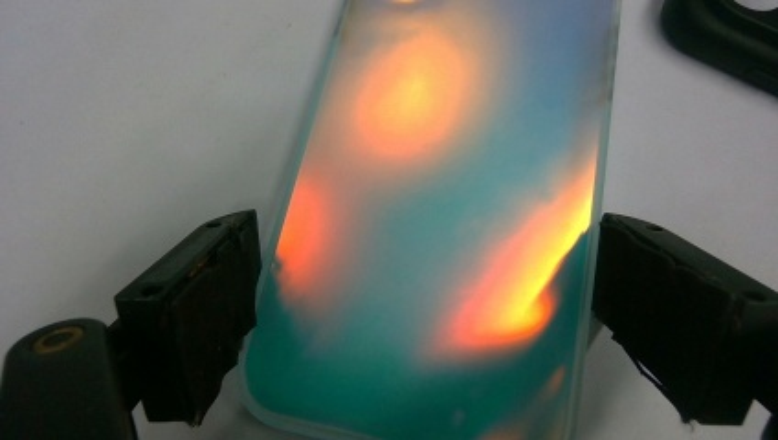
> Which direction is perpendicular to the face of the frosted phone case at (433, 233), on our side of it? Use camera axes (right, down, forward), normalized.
(-0.01, -0.26, -0.96)
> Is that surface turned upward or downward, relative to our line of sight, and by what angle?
upward by 13°
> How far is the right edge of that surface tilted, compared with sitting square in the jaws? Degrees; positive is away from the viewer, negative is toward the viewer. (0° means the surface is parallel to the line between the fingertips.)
-1
